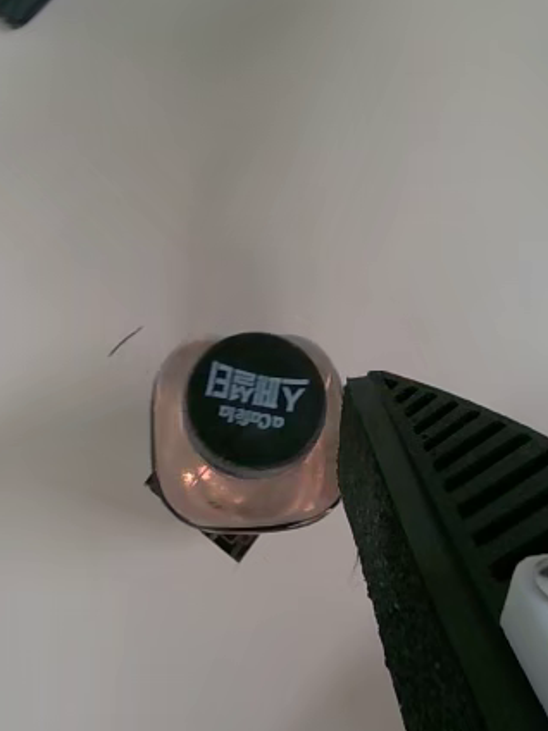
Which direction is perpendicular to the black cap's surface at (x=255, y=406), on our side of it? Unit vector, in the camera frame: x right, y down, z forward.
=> x=0.06, y=-0.25, z=-0.97
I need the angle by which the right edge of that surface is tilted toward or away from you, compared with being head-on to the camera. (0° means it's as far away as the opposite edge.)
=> away by 2 deg
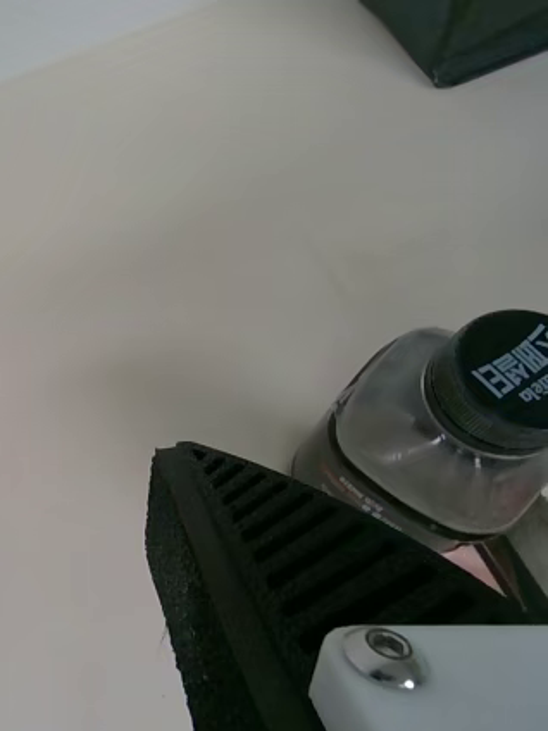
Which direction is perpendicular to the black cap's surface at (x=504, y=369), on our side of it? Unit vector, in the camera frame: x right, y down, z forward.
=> x=0.21, y=-0.43, z=-0.88
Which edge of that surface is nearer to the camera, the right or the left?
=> left
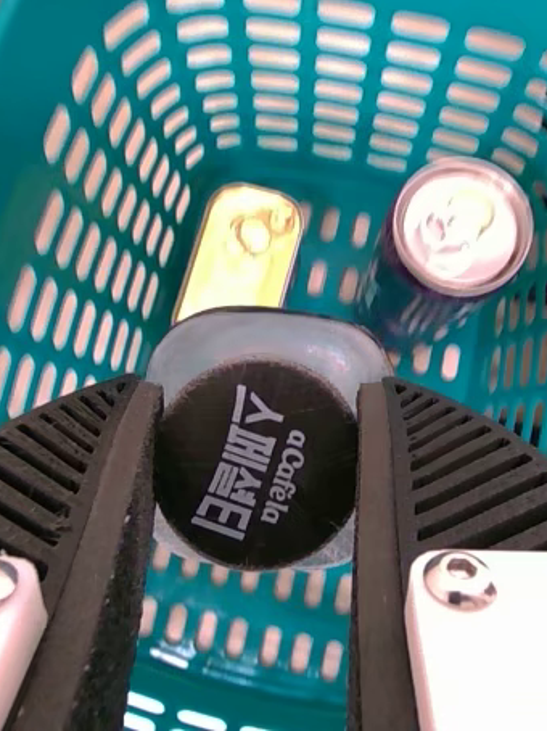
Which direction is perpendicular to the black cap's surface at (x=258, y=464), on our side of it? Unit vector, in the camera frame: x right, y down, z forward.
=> x=-0.07, y=0.05, z=-1.00
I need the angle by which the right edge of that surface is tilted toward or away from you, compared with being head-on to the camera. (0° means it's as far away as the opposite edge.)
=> toward by 5 deg
